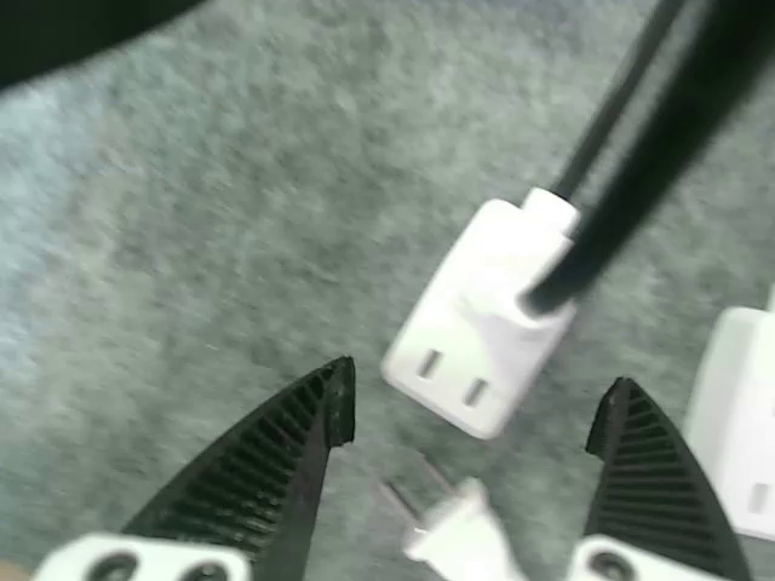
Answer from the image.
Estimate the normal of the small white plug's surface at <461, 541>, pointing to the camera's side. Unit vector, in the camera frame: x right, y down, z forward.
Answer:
[-0.05, 0.12, -0.99]
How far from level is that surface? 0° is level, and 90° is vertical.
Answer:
3 degrees
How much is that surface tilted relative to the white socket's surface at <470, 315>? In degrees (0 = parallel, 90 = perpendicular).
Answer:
6 degrees
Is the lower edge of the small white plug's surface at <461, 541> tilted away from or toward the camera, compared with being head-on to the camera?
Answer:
Away
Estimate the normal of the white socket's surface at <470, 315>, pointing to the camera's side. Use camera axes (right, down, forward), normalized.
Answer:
[-0.15, 0.14, -0.98]
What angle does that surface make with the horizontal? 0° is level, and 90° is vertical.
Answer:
3 degrees
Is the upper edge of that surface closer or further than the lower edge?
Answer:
Closer
